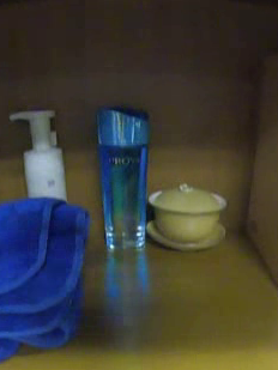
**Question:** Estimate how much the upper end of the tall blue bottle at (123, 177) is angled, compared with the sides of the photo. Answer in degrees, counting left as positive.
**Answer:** 0

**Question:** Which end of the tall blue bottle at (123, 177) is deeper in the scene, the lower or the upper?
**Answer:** the lower end

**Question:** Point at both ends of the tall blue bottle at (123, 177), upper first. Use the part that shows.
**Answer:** (123, 106) and (123, 249)

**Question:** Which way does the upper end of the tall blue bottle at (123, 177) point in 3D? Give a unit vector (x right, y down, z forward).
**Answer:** (0.02, -0.92, -0.38)

